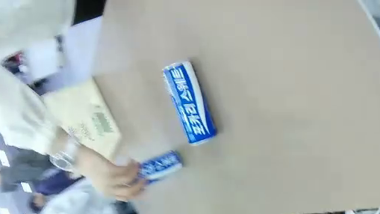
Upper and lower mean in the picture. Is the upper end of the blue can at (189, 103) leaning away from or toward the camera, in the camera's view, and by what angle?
3° toward
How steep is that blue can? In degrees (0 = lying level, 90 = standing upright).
0°
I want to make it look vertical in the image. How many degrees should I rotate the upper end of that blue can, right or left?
Turn it 20° right
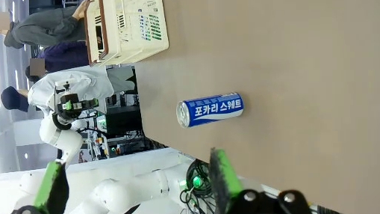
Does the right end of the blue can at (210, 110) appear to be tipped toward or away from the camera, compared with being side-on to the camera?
Away
